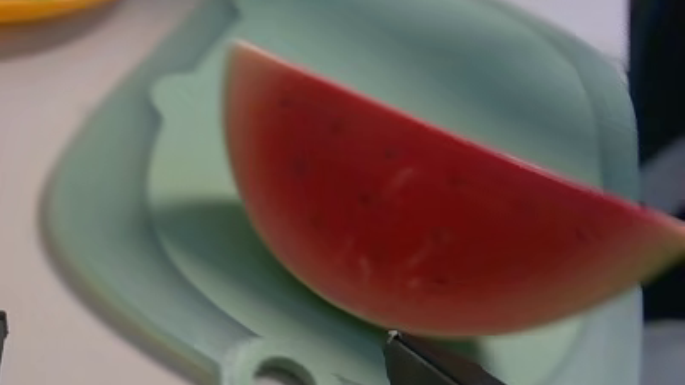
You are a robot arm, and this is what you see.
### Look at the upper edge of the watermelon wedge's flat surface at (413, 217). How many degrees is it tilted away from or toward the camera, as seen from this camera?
15 degrees toward.

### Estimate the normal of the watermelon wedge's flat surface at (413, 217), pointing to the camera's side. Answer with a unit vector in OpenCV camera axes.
[-0.16, 0.22, -0.96]

